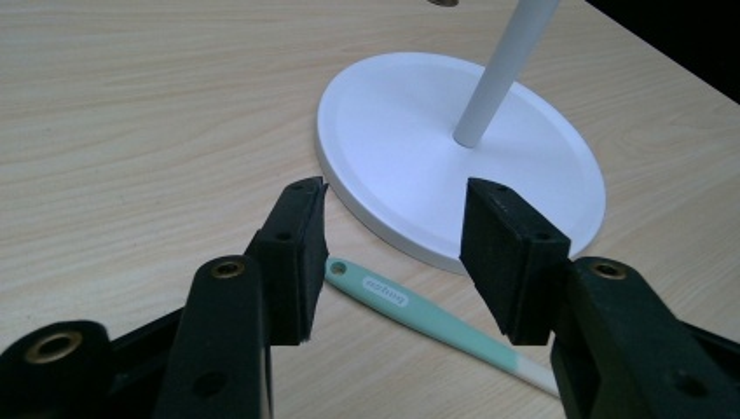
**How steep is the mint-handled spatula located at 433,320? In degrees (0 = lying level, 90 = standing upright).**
2 deg

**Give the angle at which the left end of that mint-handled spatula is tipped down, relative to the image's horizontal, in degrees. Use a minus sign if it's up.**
-28

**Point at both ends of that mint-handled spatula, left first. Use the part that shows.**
325,264 and 560,386

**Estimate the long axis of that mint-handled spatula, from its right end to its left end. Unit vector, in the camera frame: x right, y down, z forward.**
(-0.89, -0.45, 0.07)

